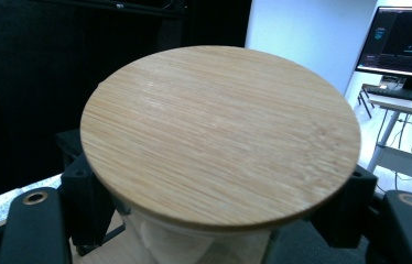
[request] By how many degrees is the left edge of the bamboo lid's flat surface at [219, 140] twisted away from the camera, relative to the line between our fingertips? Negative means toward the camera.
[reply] 2
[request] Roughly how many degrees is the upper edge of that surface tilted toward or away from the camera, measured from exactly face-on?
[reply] 43 degrees away.
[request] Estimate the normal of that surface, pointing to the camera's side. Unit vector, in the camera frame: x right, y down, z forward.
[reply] x=0.04, y=-0.70, z=-0.71
